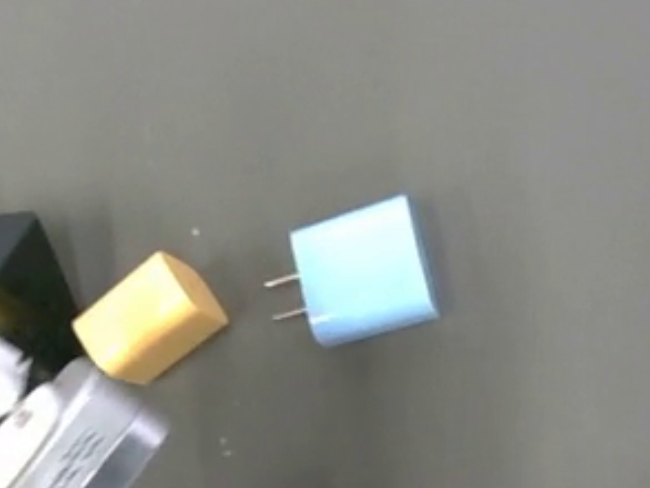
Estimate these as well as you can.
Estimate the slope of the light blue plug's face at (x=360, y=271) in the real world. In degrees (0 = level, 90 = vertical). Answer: 1°
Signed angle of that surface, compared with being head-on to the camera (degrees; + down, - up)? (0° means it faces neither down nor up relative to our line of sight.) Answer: -14
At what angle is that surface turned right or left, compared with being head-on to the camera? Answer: 12° left
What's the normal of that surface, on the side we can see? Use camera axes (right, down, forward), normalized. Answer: (-0.24, -0.26, -0.93)
